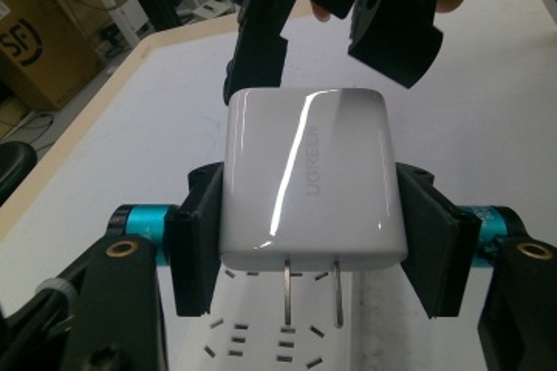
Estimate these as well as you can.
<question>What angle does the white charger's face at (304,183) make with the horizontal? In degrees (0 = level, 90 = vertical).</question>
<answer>22°</answer>
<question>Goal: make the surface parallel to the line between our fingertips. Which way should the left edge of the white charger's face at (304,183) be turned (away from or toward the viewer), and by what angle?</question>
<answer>turn it toward the viewer by 2°</answer>
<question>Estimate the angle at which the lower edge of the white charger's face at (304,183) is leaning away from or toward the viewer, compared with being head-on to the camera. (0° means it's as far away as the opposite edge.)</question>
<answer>toward by 26°</answer>
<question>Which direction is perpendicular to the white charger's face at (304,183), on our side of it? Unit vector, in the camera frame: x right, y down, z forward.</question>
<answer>x=-0.03, y=-0.43, z=-0.90</answer>
